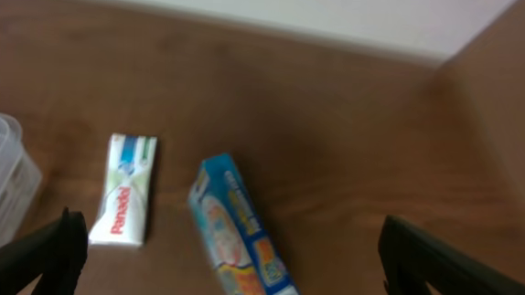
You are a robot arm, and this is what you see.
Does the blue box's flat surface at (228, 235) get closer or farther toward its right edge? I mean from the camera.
Closer
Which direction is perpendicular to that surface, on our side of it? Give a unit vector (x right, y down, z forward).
[-0.80, 0.26, -0.53]
